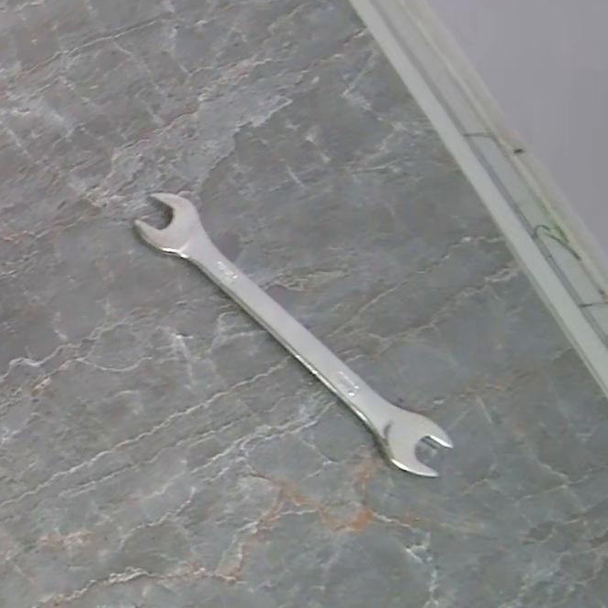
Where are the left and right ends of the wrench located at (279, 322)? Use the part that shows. (148, 202) and (441, 471)
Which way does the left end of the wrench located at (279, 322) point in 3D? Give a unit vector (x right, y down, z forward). [-0.70, -0.71, -0.07]
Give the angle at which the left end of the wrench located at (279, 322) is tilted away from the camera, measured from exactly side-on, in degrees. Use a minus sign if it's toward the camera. -4
